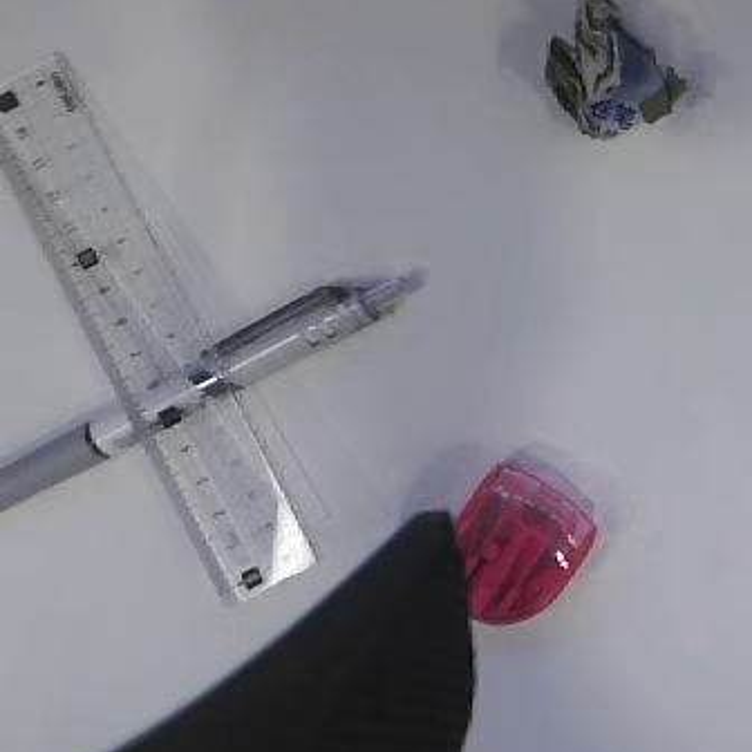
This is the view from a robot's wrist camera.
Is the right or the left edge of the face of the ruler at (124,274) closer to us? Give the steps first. Normal (right, down, forward): (-0.24, 0.11, -0.97)
Result: right
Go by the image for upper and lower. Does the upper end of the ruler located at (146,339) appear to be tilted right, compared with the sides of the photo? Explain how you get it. Ends: upper (8,70); lower (273,586)
Result: nope
